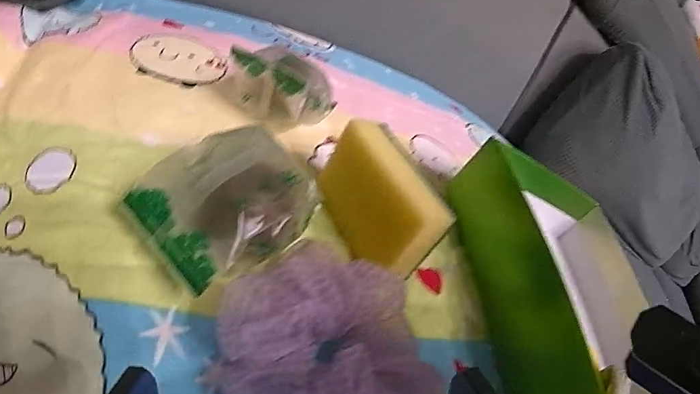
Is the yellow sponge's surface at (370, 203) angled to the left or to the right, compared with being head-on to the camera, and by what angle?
46 degrees left

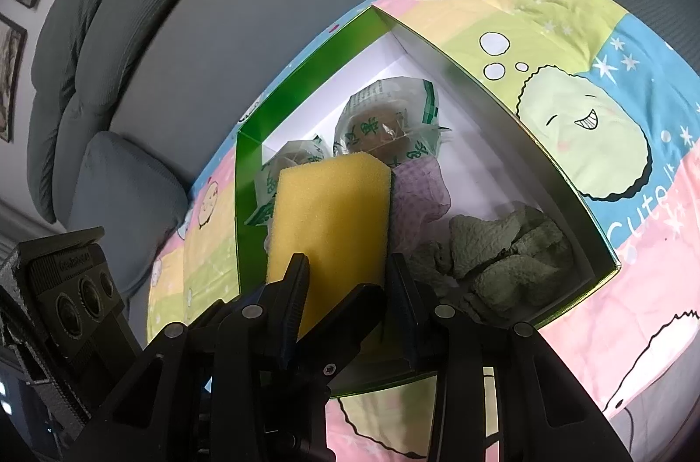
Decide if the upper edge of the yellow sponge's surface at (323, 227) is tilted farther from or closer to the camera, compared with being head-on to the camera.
farther

